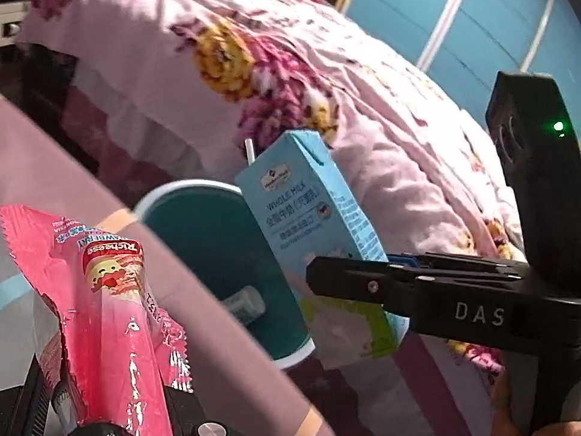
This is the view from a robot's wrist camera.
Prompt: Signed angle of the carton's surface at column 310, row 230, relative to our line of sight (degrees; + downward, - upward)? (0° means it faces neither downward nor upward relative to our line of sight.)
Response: 5

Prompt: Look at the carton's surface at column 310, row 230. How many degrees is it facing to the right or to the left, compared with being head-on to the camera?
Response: 16 deg to the left

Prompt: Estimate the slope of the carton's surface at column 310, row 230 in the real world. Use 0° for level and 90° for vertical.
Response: 73 deg

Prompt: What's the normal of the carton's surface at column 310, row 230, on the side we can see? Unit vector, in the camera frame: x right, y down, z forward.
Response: [-0.33, 0.06, -0.94]

